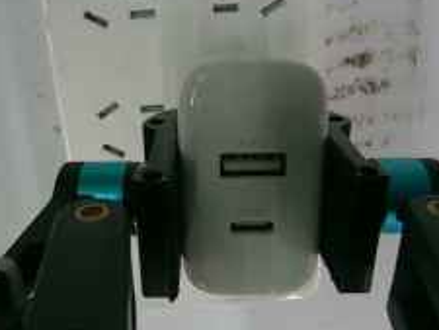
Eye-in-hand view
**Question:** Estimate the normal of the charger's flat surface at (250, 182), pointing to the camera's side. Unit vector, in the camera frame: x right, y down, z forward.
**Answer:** [0.03, 0.28, -0.96]

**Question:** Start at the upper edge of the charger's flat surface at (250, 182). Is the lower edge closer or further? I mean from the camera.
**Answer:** further

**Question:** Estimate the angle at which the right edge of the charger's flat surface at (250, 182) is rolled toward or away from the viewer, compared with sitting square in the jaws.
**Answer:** toward by 1 deg

